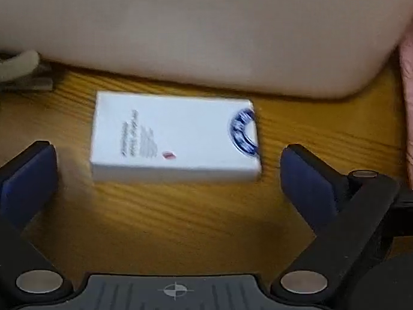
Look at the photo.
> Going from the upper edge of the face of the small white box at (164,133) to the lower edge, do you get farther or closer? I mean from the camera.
closer
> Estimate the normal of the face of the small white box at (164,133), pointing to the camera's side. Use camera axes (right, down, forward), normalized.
(0.10, -0.47, -0.88)
